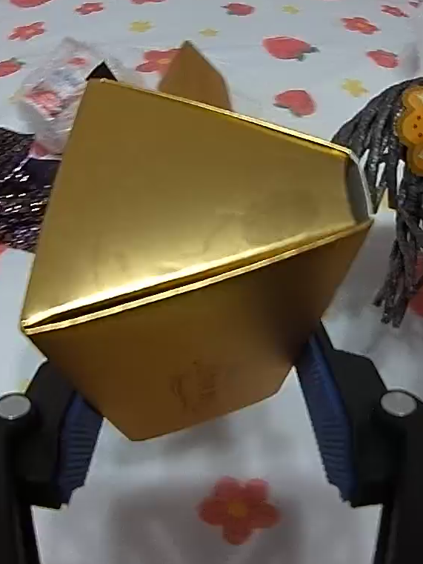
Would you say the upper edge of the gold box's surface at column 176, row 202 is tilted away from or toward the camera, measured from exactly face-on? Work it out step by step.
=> Normal (right, down, forward): (0.02, -0.35, -0.94)
Result: Away
